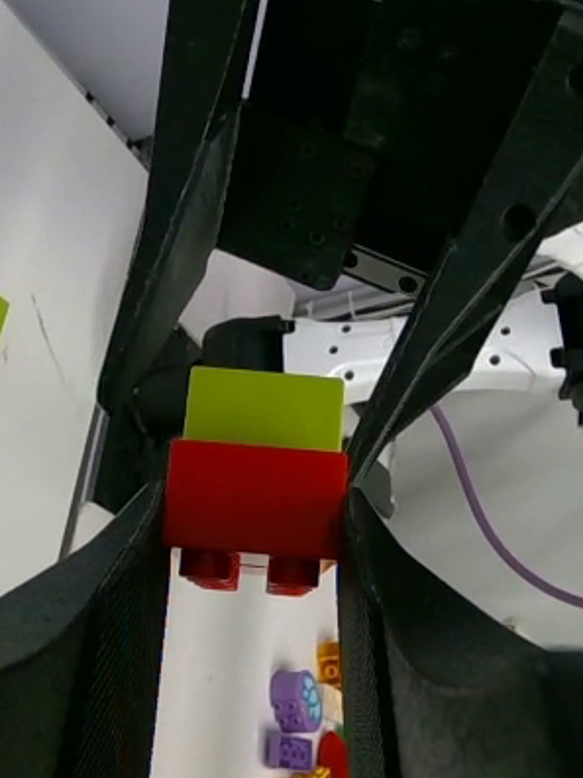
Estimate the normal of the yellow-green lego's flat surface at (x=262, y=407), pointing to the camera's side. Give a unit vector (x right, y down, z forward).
x=0.03, y=-0.27, z=-0.96

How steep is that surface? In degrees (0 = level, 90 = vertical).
61°.

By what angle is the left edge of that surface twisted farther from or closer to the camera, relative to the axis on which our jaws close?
2° closer to the camera.

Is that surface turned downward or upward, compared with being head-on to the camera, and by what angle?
15° upward.

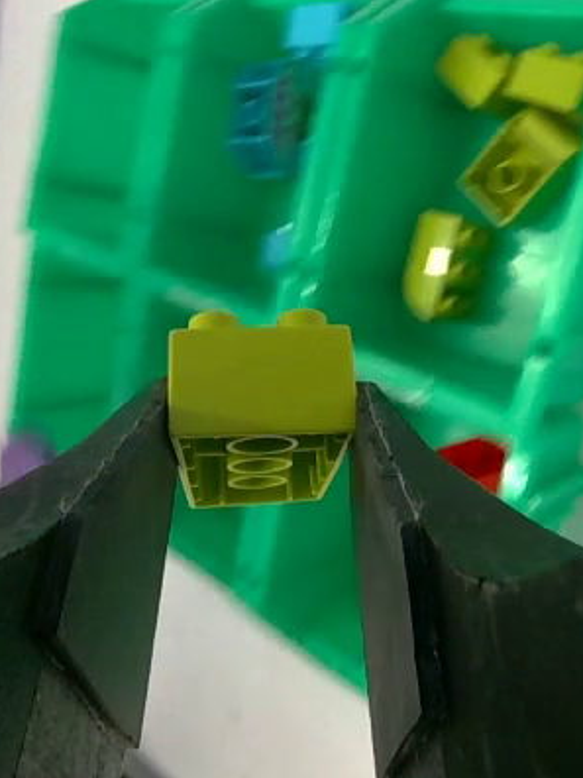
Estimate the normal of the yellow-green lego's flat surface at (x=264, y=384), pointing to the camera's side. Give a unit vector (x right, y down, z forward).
x=0.10, y=-0.22, z=-0.97

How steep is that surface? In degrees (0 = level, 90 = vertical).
51°.

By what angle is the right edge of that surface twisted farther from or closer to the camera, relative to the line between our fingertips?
6° farther from the camera.

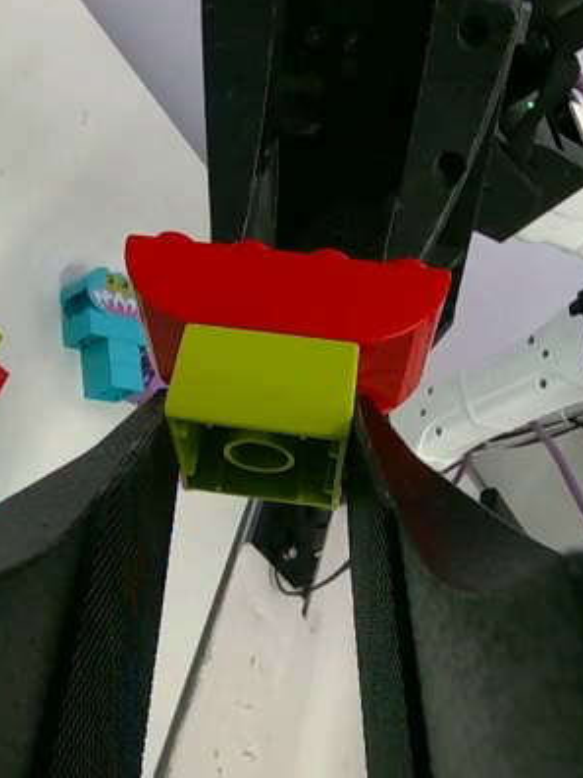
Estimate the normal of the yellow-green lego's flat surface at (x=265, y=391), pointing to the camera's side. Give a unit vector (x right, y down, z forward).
x=0.01, y=-0.41, z=-0.91

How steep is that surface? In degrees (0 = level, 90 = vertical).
53°.

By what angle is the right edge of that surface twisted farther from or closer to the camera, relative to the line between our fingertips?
1° farther from the camera.

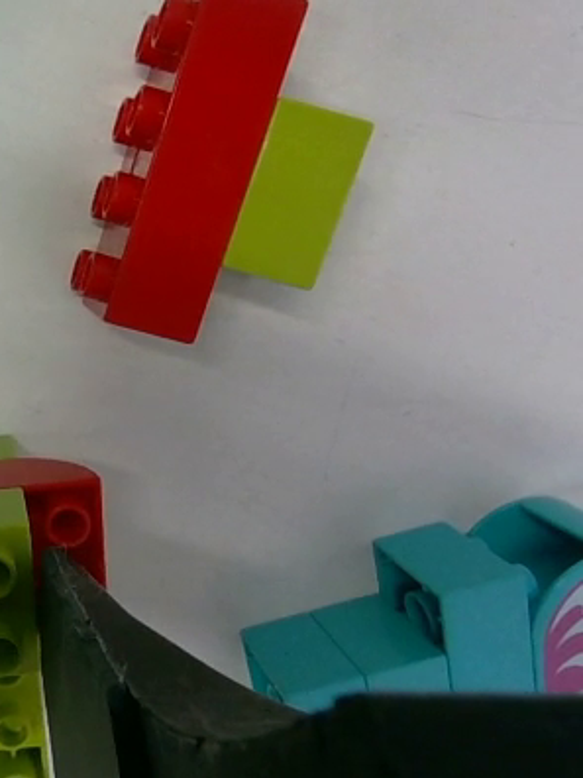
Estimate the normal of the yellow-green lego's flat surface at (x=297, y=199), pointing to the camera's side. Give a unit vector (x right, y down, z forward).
x=0.39, y=0.22, z=-0.89

